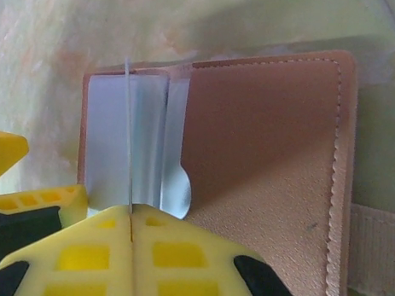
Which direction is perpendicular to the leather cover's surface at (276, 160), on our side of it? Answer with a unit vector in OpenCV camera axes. (-0.68, -0.02, -0.73)
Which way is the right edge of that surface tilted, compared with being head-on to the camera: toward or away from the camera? toward
